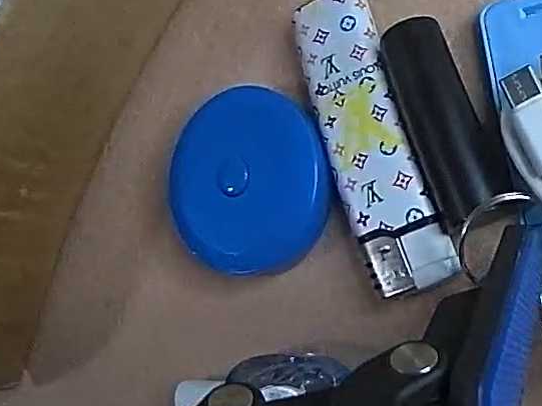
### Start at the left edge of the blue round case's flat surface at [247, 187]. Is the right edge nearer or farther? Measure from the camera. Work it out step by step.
Normal (right, down, forward): [-0.48, -0.12, -0.87]
Result: Nearer

